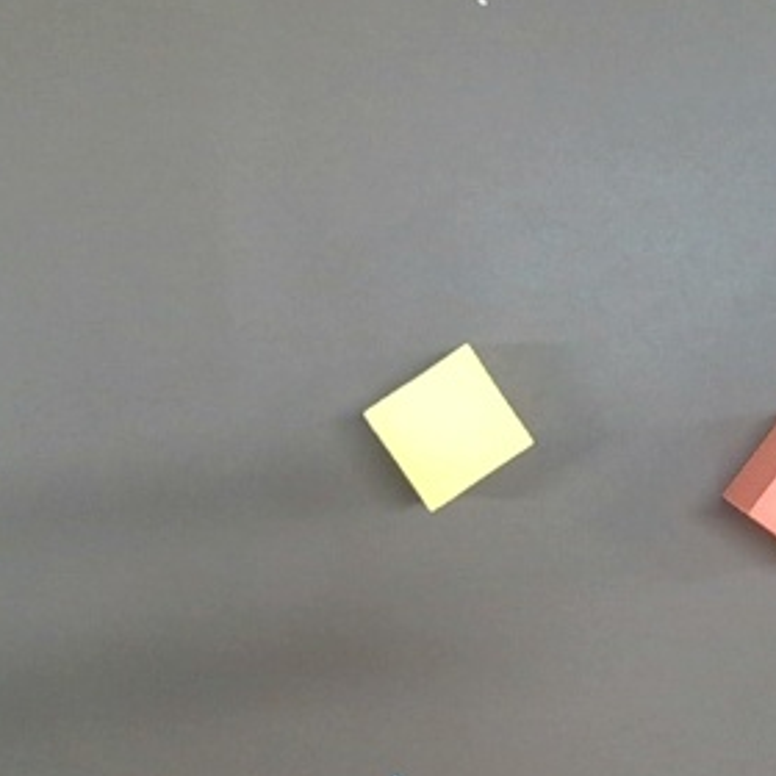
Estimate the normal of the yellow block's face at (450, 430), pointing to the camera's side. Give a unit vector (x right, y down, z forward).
x=-0.06, y=0.01, z=-1.00
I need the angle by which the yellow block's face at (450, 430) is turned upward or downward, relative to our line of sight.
3 degrees downward
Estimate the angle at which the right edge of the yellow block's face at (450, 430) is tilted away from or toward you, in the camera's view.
0 degrees
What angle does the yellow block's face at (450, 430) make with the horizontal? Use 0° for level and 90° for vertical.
2 degrees
